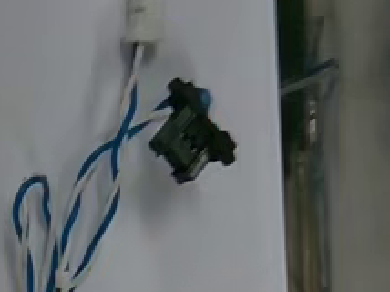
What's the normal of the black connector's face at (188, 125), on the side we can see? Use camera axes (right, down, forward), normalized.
x=0.15, y=0.03, z=-0.99

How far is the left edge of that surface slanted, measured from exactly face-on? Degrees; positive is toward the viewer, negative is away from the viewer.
8

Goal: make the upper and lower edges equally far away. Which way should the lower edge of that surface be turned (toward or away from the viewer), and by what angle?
0 degrees

